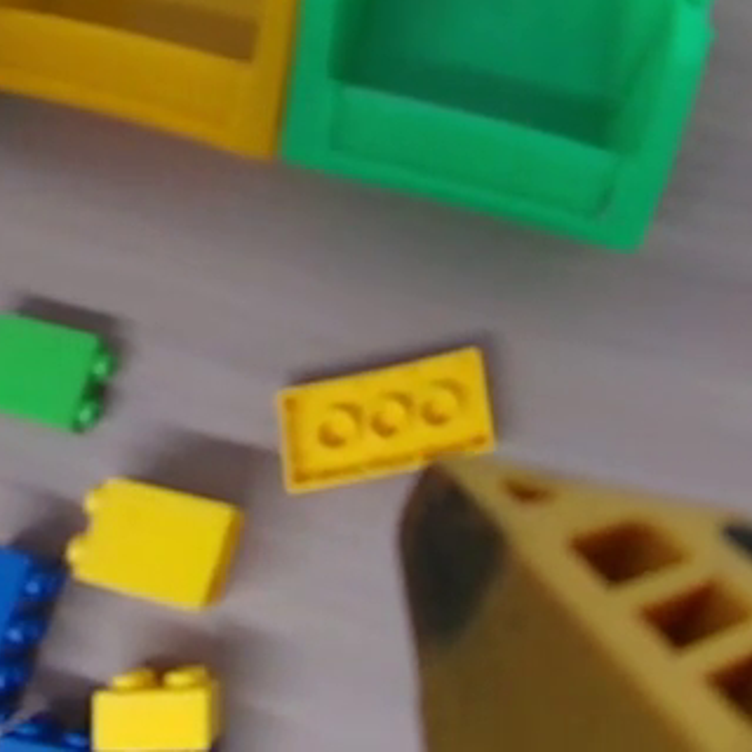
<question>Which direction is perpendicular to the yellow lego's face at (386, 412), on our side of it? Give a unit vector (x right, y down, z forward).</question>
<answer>x=-0.03, y=-0.16, z=-0.99</answer>
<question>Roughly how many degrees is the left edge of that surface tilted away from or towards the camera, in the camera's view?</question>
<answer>1° away</answer>
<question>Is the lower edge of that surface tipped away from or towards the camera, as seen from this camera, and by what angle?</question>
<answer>7° towards</answer>
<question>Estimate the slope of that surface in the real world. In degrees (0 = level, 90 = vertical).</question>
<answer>3°</answer>
